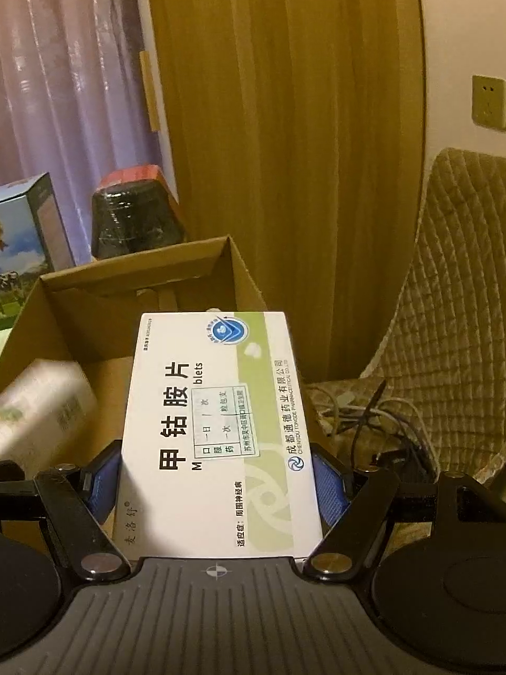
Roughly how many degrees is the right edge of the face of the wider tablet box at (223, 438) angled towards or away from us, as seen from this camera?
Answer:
1° away
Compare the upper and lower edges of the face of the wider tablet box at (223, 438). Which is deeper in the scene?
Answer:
Upper
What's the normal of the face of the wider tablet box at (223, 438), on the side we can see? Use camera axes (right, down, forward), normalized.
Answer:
[0.07, -0.70, -0.71]
